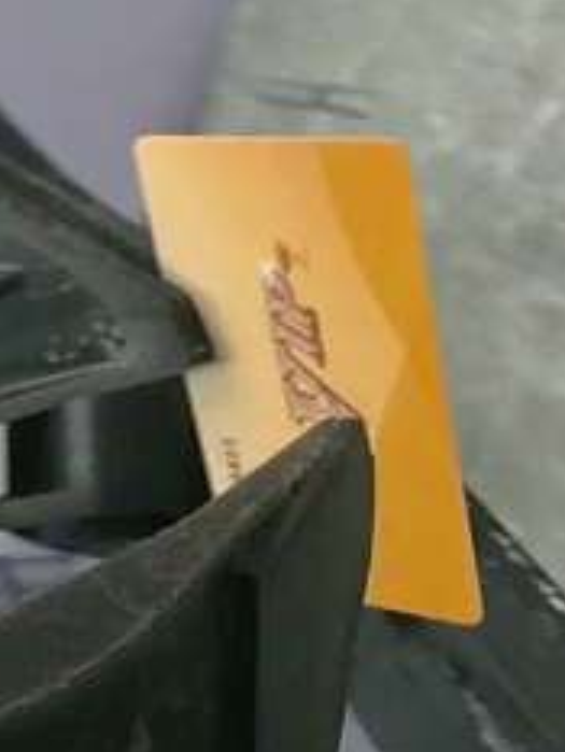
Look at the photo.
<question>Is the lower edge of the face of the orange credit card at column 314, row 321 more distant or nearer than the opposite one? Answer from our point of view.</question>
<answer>more distant</answer>
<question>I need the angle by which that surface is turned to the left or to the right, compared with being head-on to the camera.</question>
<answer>39° to the left</answer>
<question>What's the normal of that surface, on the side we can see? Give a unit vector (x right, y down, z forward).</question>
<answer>[-0.59, 0.41, -0.69]</answer>
